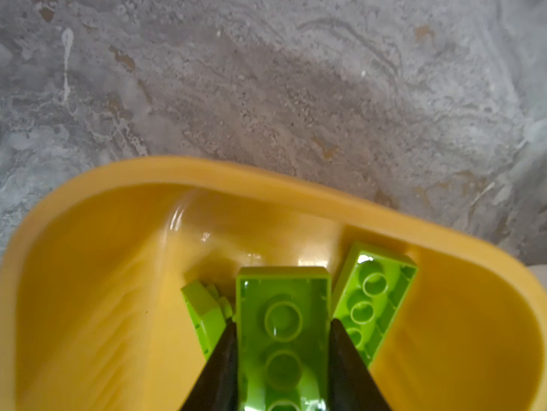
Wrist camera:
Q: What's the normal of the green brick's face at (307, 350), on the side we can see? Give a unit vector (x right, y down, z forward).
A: (0.01, -0.01, -1.00)
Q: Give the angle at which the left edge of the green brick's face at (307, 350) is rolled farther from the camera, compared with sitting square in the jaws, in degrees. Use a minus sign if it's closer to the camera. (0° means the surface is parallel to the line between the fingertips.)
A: -2
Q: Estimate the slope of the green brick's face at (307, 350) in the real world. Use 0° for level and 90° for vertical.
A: 19°.
